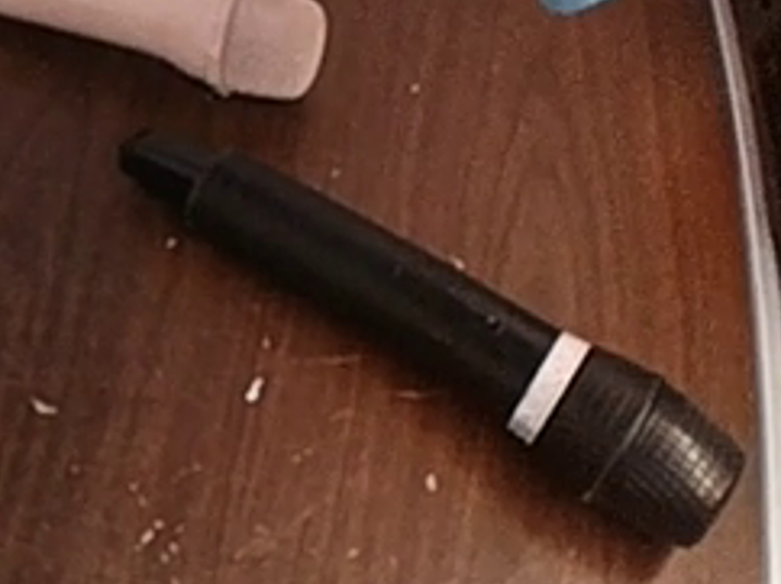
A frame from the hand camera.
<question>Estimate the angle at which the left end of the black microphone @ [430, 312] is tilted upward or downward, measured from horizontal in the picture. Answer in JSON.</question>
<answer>{"direction": "up", "degrees": 32}</answer>
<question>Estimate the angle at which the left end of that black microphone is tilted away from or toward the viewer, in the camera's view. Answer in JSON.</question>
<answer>{"direction": "away", "degrees": 14}</answer>
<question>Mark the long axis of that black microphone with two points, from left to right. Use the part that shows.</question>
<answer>[126, 140] and [722, 508]</answer>
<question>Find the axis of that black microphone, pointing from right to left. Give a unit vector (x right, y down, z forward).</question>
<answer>[-0.83, -0.49, 0.26]</answer>
